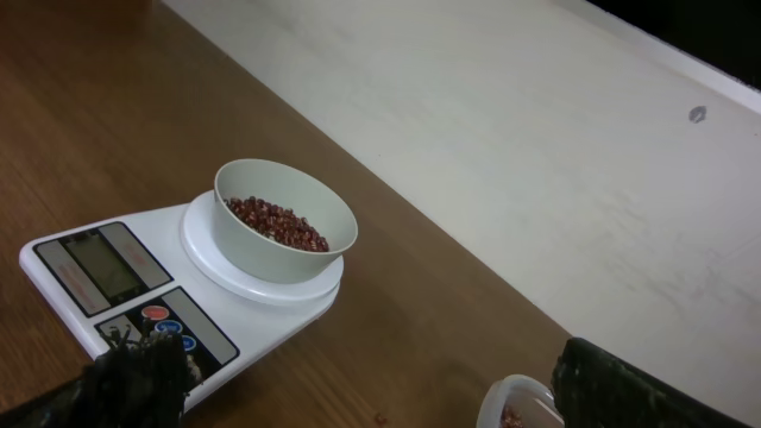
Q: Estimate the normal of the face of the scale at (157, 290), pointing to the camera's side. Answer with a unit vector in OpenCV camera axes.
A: (0.44, -0.73, -0.52)
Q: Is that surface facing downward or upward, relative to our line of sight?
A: up
